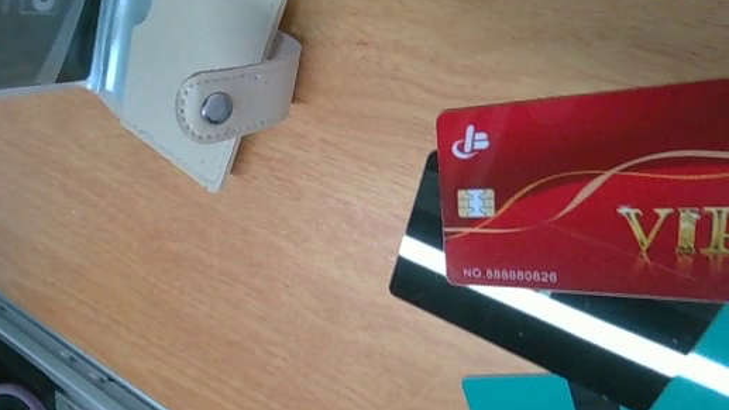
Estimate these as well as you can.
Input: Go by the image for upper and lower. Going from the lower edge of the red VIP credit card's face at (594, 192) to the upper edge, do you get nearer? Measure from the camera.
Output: yes
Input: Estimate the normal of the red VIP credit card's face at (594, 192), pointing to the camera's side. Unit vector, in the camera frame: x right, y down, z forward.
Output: x=-0.45, y=0.24, z=-0.86
